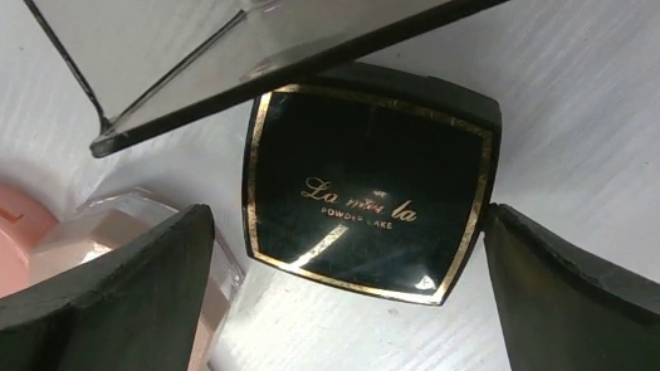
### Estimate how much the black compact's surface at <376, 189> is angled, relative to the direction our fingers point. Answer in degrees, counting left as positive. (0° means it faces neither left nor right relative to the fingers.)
11

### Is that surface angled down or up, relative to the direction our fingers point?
up

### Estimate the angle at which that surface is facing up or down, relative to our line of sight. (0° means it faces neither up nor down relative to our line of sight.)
30 degrees down

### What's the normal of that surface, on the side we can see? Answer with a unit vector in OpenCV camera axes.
[-0.21, 0.49, -0.84]

